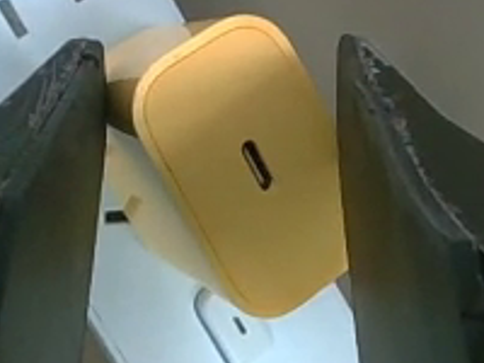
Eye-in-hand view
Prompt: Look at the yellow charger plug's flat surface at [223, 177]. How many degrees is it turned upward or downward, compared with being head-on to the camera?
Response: Down by 8 degrees.

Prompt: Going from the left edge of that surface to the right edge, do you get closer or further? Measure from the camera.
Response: Further.

